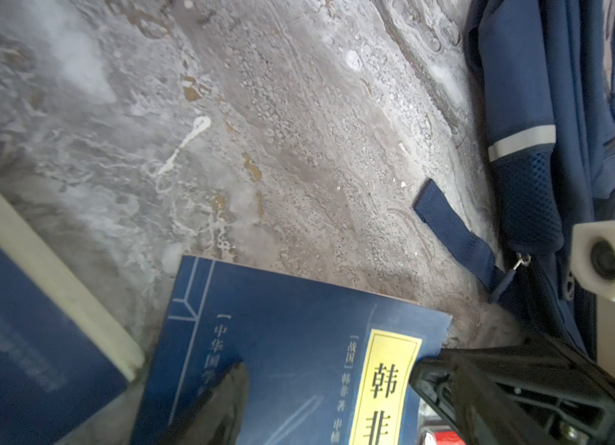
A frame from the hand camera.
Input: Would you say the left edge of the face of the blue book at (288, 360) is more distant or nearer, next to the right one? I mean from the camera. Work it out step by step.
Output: Normal (right, down, forward): [0.28, -0.02, -0.96]
Result: Nearer.
